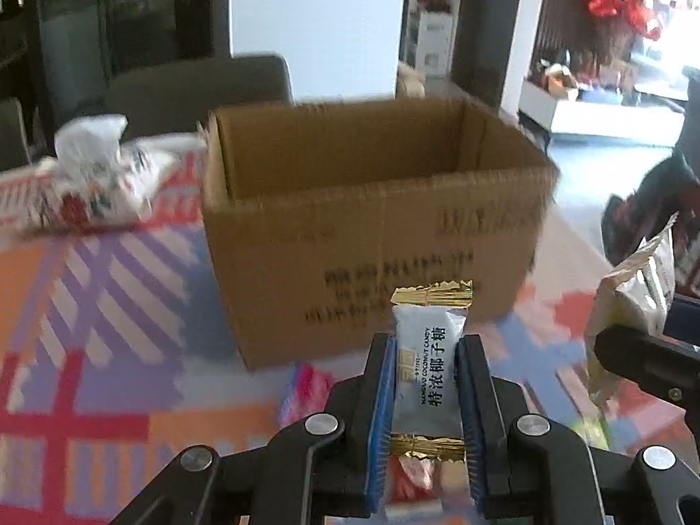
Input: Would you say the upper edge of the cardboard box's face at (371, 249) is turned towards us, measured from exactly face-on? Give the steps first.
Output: Normal (right, down, forward): [0.22, 0.66, -0.72]
Result: Yes
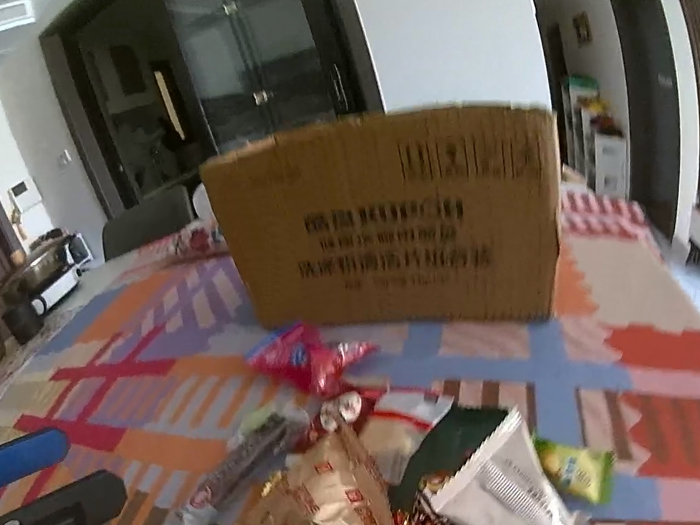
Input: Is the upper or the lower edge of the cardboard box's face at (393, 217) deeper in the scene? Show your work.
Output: Normal (right, down, forward): [-0.22, 0.46, -0.86]
Result: The lower edge
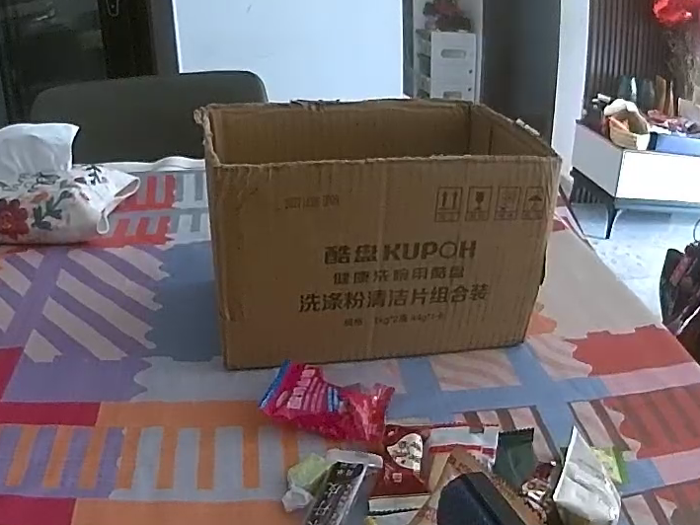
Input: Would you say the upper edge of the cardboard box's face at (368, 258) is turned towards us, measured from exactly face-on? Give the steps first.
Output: Normal (right, down, forward): [0.21, 0.50, -0.84]
Result: Yes
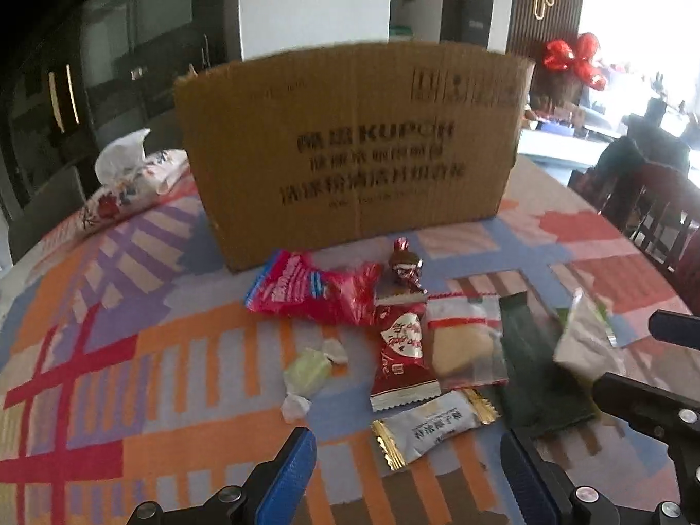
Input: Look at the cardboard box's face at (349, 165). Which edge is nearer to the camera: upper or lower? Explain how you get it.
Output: Normal (right, down, forward): [0.25, 0.63, -0.74]
Result: The upper edge
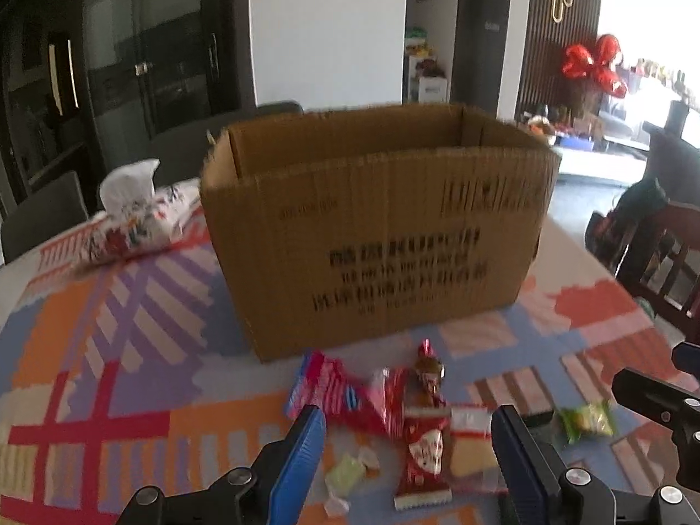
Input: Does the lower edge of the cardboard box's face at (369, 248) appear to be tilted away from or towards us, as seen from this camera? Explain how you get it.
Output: Normal (right, down, forward): [0.21, 0.60, -0.77]
Result: Away from us
